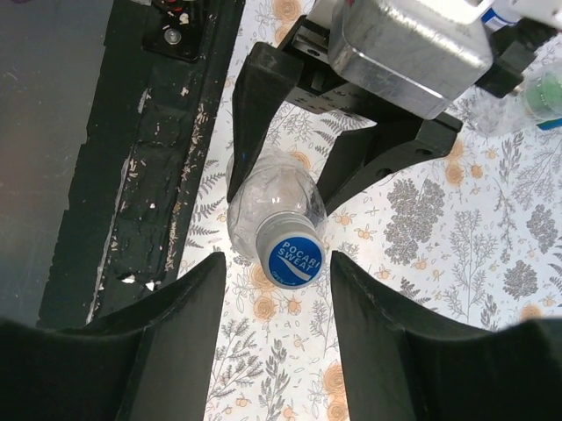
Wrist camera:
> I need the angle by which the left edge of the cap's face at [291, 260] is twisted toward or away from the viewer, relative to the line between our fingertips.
toward by 11°
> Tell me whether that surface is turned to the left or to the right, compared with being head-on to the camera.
right
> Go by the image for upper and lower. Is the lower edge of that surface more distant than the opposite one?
yes
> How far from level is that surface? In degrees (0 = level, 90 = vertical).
19°
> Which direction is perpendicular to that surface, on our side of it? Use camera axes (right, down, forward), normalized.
(0.18, 0.28, -0.94)
